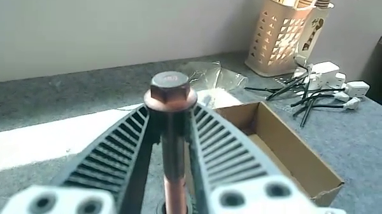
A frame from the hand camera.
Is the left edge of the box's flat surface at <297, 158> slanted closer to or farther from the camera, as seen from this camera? Farther.
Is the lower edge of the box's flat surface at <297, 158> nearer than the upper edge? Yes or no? No.
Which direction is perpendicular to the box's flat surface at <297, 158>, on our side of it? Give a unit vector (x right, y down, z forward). [-0.87, 0.10, -0.48]
